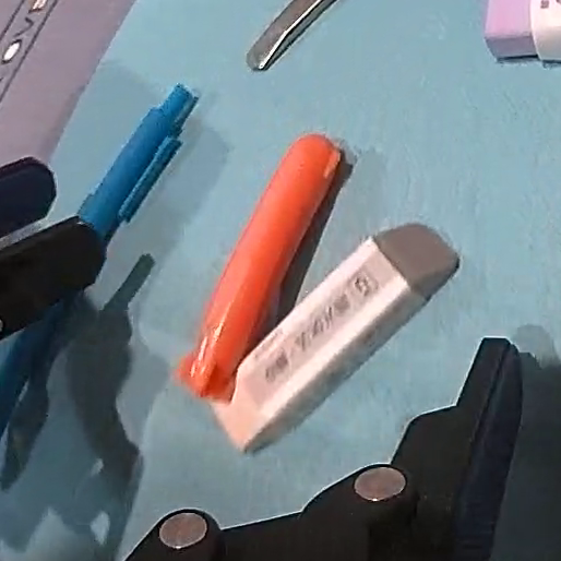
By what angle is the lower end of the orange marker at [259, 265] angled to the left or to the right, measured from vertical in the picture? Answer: to the left by 26°
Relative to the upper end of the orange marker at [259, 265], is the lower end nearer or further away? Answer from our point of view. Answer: nearer
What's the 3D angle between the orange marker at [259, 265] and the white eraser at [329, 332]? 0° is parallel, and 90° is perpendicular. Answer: 29°
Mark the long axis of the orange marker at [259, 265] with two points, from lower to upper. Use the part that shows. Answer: [201, 396] and [325, 137]
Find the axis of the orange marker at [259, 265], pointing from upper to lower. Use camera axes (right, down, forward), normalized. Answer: x=-0.44, y=0.88, z=-0.17
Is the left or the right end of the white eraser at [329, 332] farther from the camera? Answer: the left end
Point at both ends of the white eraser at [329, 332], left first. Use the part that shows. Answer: [227, 435] and [435, 231]
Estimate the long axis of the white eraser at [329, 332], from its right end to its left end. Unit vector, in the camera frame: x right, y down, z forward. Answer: x=-0.71, y=0.67, z=0.20
